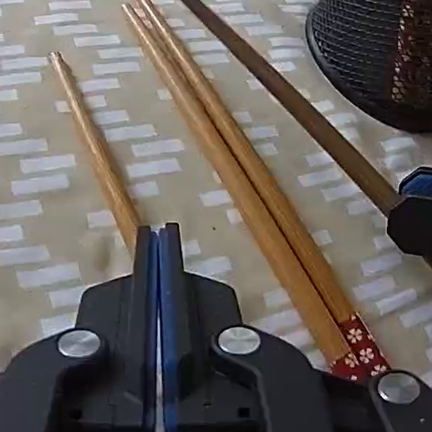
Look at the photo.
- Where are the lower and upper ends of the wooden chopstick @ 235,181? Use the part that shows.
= 341,359 and 125,3
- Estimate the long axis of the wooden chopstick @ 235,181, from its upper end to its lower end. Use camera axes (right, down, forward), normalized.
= (0.46, 0.82, -0.34)
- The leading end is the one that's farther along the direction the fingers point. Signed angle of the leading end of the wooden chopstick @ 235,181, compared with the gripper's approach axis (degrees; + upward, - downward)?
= 37
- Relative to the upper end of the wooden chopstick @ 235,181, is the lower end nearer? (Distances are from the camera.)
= Yes
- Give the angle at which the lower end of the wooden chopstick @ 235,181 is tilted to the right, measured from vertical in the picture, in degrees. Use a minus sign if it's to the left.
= 31
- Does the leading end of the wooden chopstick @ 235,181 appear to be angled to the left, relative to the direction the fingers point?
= Yes
